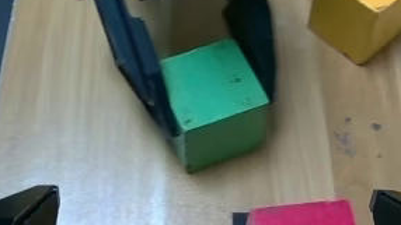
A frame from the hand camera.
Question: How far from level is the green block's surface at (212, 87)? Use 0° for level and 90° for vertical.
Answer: 2 deg.

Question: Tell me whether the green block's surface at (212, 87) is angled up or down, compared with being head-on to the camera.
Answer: Up.

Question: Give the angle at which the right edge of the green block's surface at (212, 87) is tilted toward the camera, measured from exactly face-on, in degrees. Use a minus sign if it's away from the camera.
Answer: -5

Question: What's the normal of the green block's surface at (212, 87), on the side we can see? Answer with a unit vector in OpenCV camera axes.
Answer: (0.05, -0.55, -0.83)

